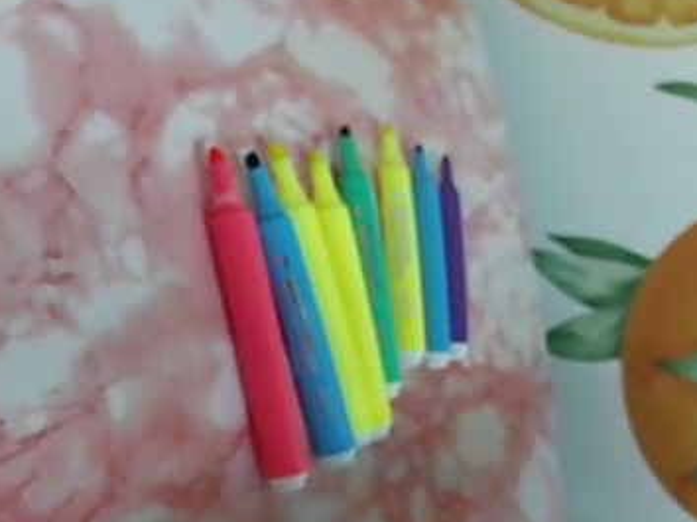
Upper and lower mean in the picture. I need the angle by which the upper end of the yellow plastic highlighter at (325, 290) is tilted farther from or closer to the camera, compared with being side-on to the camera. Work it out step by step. Ends: upper (277, 143); lower (367, 441)
Axis, lower to upper (right, down, forward): [-0.28, -0.96, -0.06]
Result: 5° closer to the camera
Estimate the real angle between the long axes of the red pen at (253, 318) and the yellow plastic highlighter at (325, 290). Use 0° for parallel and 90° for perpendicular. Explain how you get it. Ends: upper (214, 148); lower (286, 490)
Axis, lower to upper (right, down, forward): [-0.18, -0.98, -0.04]
Other ends: upper (277, 143); lower (367, 441)
Other axis, lower to upper: [-0.28, -0.96, -0.06]
Result: 6°
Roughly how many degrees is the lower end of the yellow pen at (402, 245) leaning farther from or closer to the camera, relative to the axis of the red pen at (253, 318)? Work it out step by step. Ends: lower (414, 365); upper (386, 127)
Axis, upper to lower (right, down, forward): [0.08, 0.96, -0.28]
Other ends: lower (286, 490); upper (214, 148)
Other axis, upper to lower: [0.18, 0.98, 0.04]
Result: 18° closer to the camera
